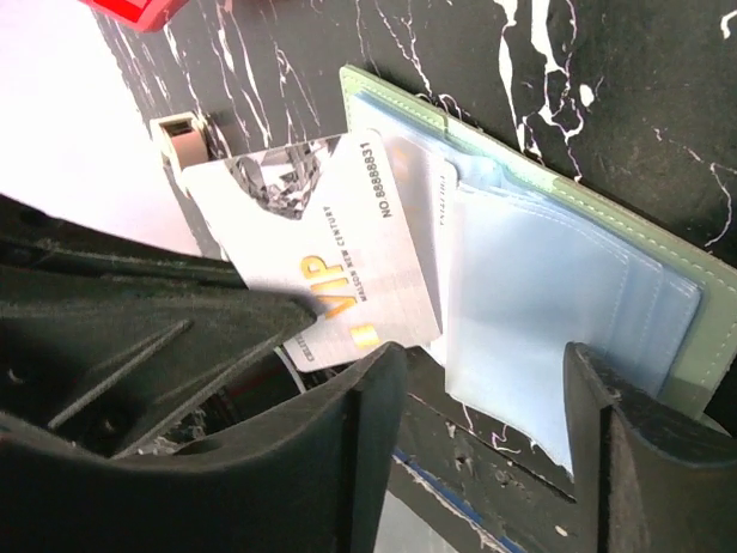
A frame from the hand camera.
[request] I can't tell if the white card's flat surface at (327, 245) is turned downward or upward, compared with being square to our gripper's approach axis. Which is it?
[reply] Up
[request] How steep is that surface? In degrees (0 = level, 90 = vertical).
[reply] 60°
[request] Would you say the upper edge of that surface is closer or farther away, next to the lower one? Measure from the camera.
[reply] Closer
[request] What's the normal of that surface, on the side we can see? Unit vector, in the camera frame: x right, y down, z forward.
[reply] (0.03, 0.60, -0.80)
